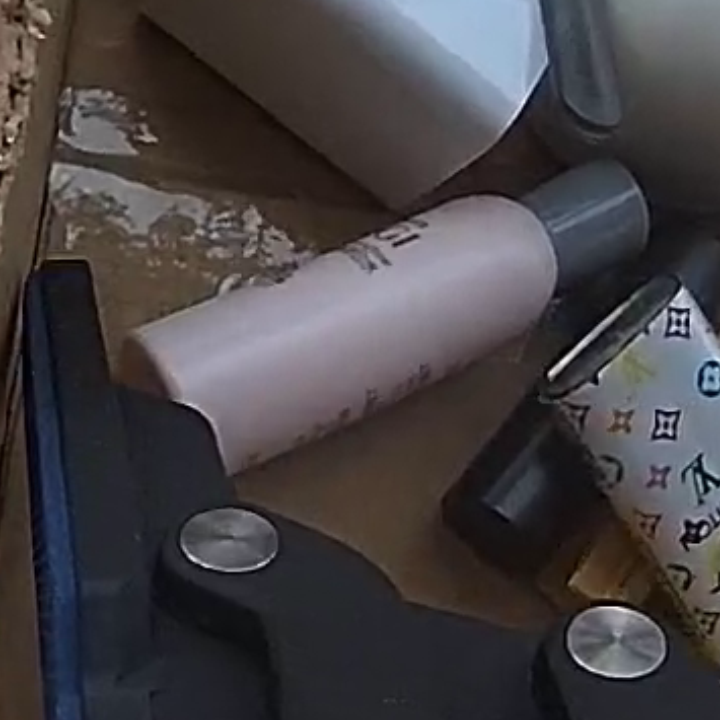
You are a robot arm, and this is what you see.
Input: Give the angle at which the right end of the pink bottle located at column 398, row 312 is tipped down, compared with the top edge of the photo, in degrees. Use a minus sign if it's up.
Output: -24
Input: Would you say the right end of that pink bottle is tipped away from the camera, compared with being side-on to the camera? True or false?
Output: True
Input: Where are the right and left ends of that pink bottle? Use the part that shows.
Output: column 643, row 194 and column 146, row 417
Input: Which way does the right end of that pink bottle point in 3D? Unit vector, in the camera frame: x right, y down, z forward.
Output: (0.82, -0.35, 0.46)
